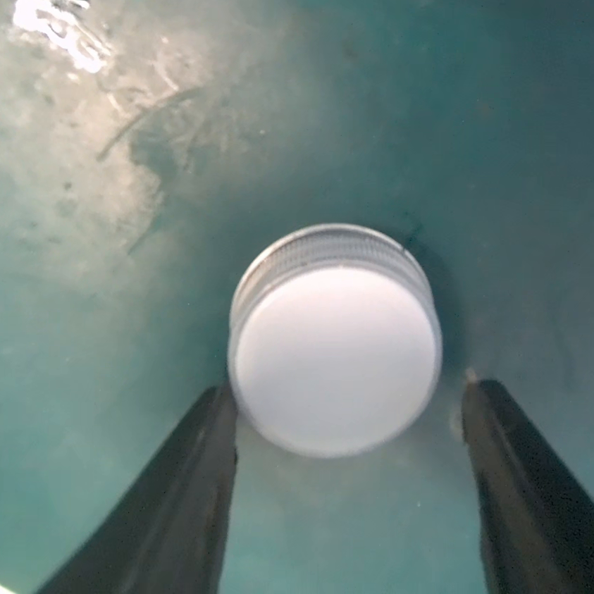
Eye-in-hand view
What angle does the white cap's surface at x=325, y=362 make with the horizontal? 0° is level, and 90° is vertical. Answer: 3 degrees.
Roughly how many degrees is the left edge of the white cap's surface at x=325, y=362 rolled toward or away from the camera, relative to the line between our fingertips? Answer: 4 degrees toward.
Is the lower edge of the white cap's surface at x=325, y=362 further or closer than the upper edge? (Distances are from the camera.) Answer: Further.
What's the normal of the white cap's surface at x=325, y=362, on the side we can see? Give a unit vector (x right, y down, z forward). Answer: x=-0.02, y=0.48, z=-0.87
